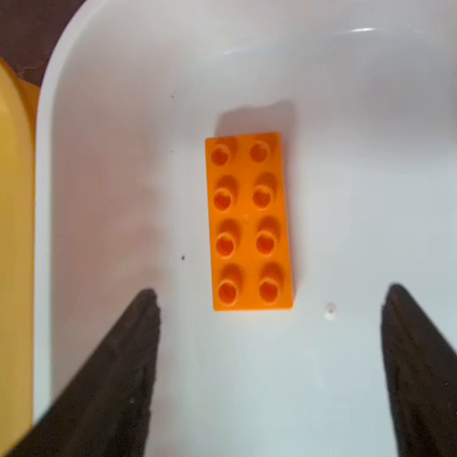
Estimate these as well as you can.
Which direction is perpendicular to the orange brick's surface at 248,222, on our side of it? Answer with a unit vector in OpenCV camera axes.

x=-0.20, y=0.12, z=-0.97

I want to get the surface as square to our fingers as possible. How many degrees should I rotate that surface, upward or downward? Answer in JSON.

{"turn": "down", "degrees": 39}

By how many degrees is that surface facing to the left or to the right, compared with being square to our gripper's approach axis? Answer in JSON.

{"direction": "left", "degrees": 9}

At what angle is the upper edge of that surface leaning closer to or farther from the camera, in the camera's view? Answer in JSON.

{"direction": "closer", "degrees": 6}

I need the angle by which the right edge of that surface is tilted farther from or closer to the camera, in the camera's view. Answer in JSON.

{"direction": "closer", "degrees": 9}

